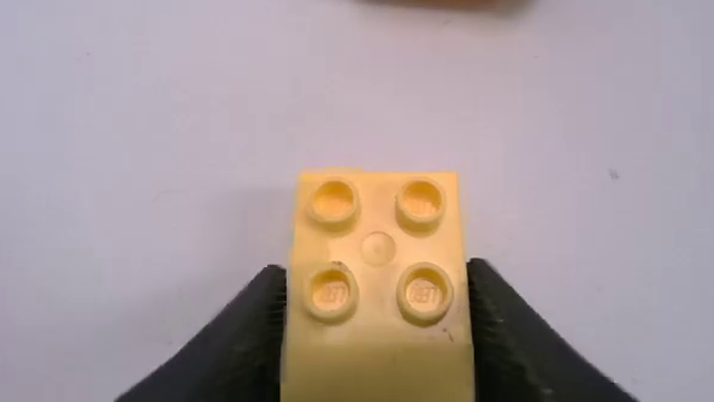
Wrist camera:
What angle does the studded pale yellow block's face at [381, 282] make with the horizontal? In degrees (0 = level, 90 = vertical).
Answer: 2 degrees.
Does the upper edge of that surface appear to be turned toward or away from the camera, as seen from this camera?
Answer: Away from the camera.
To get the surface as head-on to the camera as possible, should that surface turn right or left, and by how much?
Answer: Turn it right by 1 degree.
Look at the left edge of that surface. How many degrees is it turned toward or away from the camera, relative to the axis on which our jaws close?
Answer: Away from the camera by 1 degree.
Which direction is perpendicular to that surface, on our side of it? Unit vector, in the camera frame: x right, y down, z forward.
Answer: (-0.06, -0.32, -0.95)
